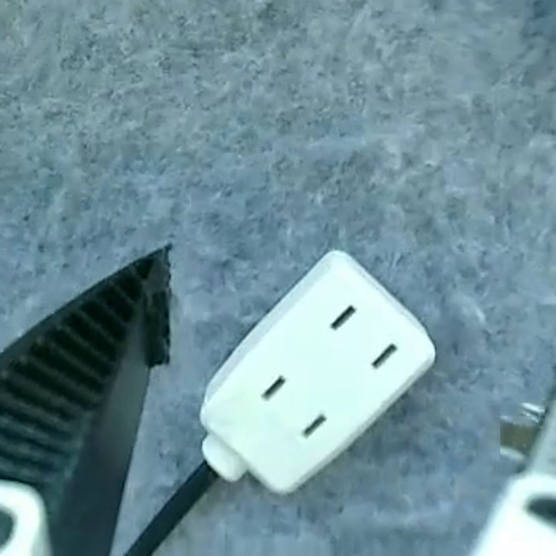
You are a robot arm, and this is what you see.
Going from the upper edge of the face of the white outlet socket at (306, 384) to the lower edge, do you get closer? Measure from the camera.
No.
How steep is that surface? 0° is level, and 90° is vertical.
5 degrees.
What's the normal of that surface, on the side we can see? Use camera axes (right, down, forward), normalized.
(-0.01, 0.13, -0.99)
